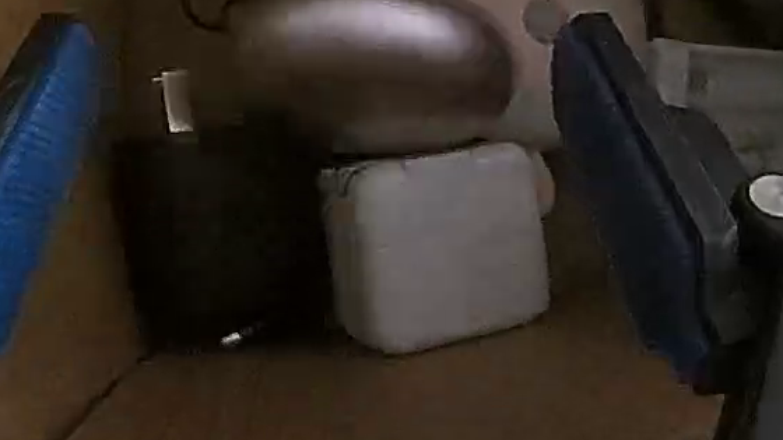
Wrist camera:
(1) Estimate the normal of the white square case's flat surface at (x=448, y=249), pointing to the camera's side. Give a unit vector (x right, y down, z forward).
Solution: (0.28, 0.10, -0.96)
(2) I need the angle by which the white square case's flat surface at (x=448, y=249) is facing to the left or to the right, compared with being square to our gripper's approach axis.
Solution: 13 degrees to the right
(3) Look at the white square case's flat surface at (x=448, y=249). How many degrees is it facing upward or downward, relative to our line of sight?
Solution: 8 degrees downward
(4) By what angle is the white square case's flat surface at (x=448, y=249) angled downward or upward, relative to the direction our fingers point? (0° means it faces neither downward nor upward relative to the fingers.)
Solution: 37 degrees upward
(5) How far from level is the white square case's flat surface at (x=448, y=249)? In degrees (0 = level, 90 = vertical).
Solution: 12 degrees
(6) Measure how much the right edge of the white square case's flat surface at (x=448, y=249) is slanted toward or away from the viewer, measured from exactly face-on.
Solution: 20 degrees away from the viewer
